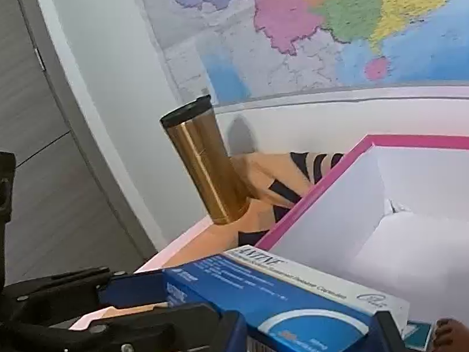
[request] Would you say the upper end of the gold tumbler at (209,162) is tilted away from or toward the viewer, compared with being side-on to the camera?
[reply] toward
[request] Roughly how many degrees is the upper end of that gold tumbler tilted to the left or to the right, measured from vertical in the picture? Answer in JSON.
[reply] {"direction": "left", "degrees": 25}
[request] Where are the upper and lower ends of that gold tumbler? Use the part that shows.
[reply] (182,104) and (236,220)
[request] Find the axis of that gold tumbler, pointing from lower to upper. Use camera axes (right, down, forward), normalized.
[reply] x=-0.38, y=-0.84, z=-0.39
